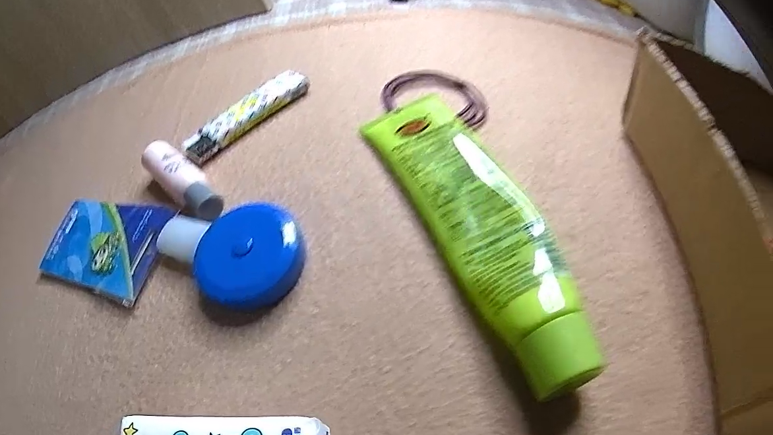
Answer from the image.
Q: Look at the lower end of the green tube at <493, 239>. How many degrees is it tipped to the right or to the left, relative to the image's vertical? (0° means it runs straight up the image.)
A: Right by 32 deg.
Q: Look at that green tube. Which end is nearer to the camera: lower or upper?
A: Lower.
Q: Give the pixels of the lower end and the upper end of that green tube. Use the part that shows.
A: <570, 391> and <388, 105>
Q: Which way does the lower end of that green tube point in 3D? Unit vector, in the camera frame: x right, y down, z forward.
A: x=0.34, y=0.66, z=-0.67
